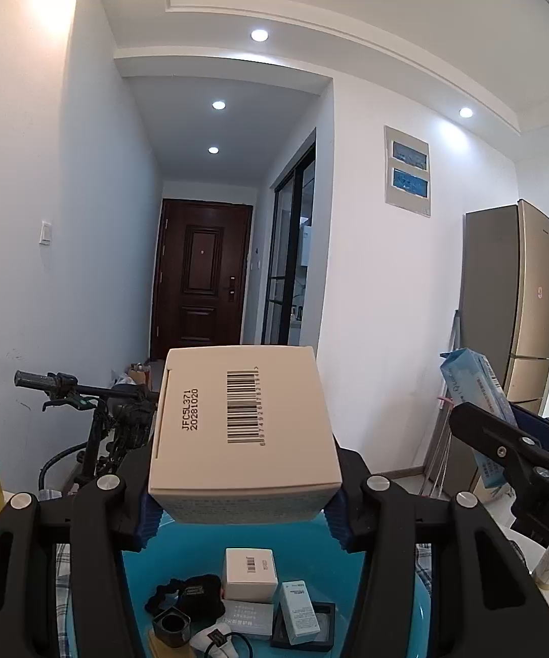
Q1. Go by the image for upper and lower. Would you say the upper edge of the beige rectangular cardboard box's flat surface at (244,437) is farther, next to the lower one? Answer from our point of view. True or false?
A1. true

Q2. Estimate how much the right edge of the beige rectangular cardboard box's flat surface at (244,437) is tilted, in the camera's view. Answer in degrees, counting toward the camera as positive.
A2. -2

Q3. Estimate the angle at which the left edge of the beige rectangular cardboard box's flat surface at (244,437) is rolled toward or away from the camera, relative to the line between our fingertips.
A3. 0 deg

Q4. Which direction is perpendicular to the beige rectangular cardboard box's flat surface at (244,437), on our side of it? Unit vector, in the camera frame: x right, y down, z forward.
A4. (0.09, -0.71, -0.70)

